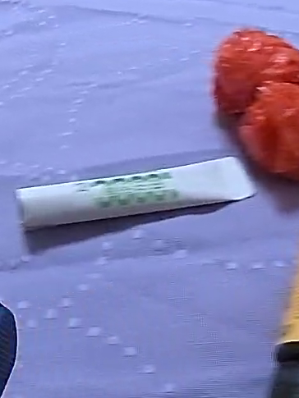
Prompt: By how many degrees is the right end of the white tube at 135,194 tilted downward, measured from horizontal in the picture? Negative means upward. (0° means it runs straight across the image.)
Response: -9

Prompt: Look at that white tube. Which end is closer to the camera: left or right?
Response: the left end

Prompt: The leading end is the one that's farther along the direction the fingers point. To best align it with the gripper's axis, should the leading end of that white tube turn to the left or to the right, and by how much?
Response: turn it 68° to the left

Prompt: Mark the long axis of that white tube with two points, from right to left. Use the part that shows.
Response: 253,175 and 18,212

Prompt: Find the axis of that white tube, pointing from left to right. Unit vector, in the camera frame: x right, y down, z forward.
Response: (0.93, -0.15, 0.33)

